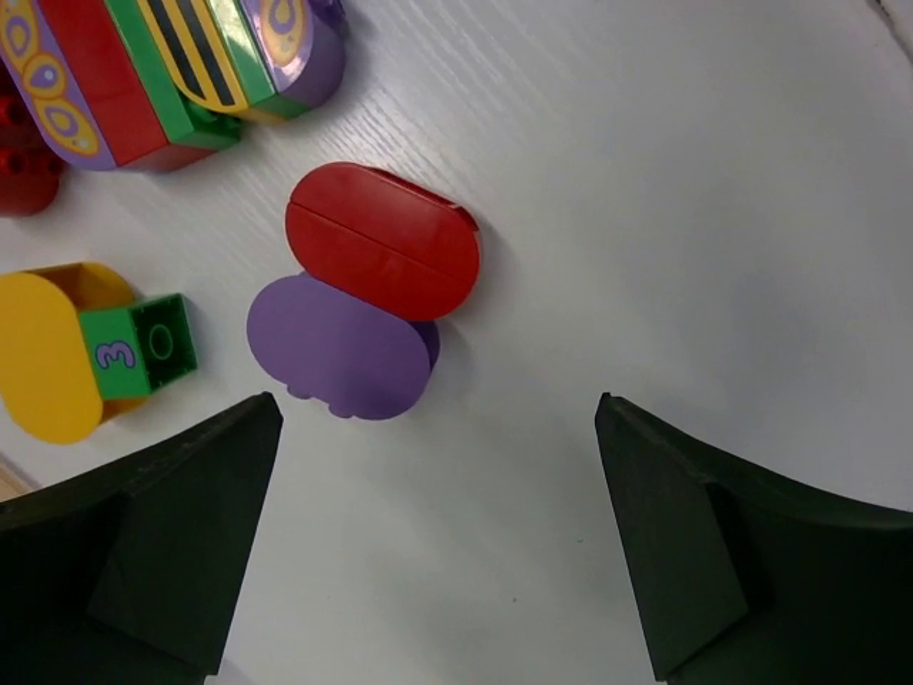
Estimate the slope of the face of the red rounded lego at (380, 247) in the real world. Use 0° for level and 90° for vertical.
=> 4 degrees
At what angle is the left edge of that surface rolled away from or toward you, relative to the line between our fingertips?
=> 4 degrees away
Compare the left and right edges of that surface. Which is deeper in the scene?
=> left
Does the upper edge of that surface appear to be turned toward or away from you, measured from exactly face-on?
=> toward
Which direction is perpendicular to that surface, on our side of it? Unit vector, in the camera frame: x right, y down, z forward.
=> (-0.08, 0.32, -0.94)
